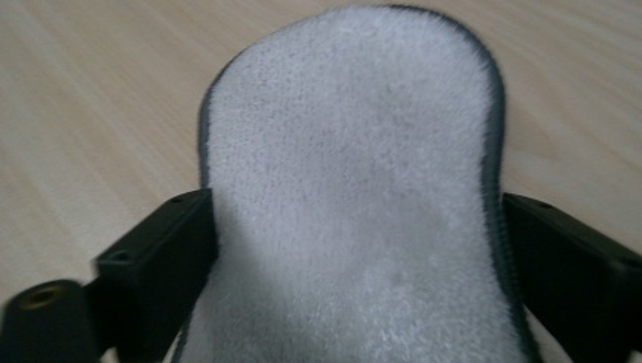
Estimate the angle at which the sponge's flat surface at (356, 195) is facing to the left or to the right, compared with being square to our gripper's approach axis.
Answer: 7 degrees left.
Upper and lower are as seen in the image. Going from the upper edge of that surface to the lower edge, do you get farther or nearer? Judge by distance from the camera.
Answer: Nearer.
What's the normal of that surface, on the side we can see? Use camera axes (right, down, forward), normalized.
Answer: (-0.09, -0.33, -0.94)
